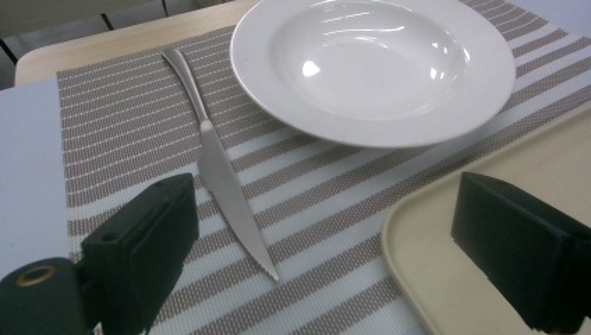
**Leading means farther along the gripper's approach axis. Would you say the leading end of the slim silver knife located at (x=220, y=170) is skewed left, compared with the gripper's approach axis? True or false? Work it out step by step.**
Ends: upper (x=174, y=47); lower (x=264, y=286)
Axis, lower to upper (right, down, forward): [-0.41, -0.75, 0.52]
Fingers: [0.00, -0.30, 0.95]
Result: true

